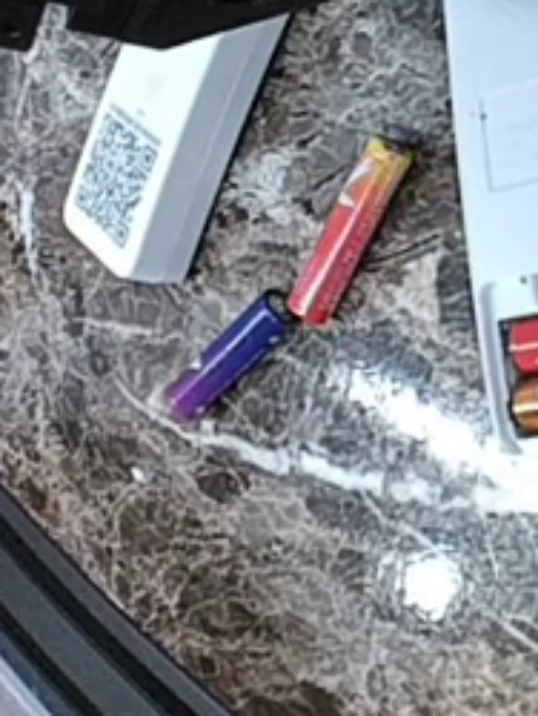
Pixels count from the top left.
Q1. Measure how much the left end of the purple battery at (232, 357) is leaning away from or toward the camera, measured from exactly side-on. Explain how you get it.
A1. Ends: left (174, 412); right (290, 302)
Axis, right to left (right, down, forward): (-0.61, 0.54, 0.58)
Result: Away from the camera by 38°

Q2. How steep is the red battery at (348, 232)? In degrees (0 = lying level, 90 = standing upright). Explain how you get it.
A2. Ends: upper (395, 143); lower (304, 323)
Axis, lower to upper (right, down, forward): (0.40, -0.82, -0.41)
Up: (-0.69, 0.02, -0.72)
Result: 0°

